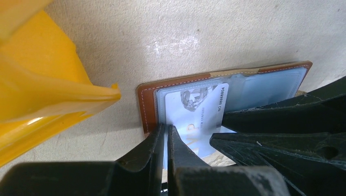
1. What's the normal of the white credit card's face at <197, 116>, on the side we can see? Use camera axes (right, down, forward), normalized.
[0.30, 0.53, -0.79]
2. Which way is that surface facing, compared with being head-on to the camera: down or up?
Down
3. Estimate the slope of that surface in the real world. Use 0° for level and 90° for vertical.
3 degrees
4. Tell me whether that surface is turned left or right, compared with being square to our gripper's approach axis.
Right
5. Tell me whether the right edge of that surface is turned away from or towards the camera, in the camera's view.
Away from the camera
